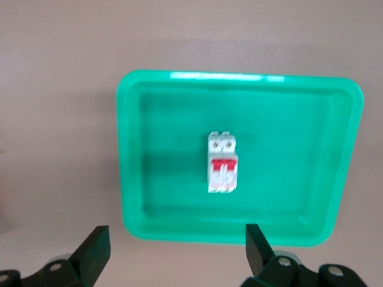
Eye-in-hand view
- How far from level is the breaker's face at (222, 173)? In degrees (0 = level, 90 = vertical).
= 4 degrees
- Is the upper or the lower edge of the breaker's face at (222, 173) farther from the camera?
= the lower edge
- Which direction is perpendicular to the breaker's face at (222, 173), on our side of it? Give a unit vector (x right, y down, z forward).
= [-0.03, 0.34, -0.94]
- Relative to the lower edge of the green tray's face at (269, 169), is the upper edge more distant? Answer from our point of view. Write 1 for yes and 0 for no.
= 0
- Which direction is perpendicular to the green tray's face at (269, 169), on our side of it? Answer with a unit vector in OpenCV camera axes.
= [-0.03, 0.27, -0.96]
